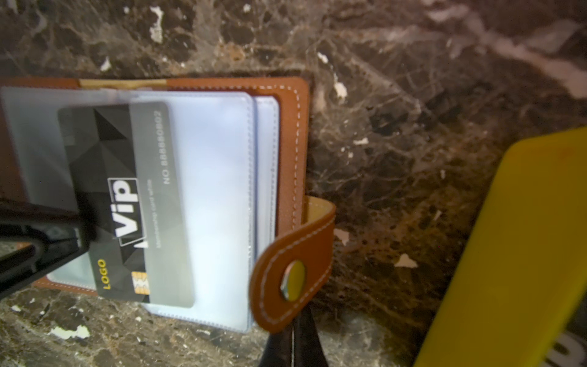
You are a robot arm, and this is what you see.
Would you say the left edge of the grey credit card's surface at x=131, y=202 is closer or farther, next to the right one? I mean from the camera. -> Farther
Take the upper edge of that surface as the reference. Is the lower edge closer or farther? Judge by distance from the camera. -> Farther
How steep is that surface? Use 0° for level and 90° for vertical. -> 1 degree
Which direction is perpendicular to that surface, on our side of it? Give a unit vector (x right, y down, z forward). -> x=-0.14, y=0.18, z=-0.97
